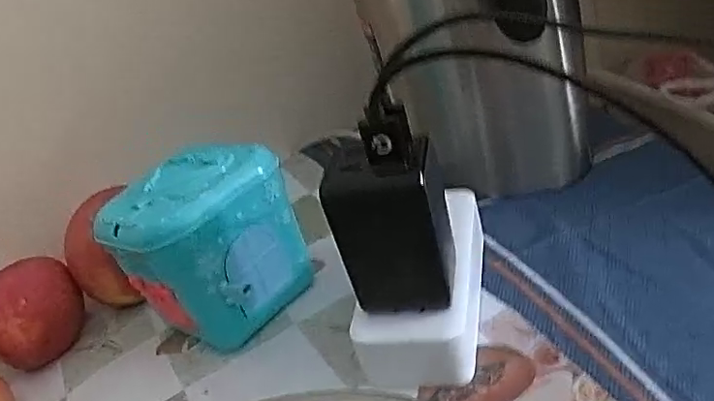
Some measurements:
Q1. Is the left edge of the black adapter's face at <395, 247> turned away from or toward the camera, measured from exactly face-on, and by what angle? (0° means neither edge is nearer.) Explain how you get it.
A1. Normal (right, down, forward): (-0.14, 0.55, -0.83)
Result: away from the camera by 7 deg

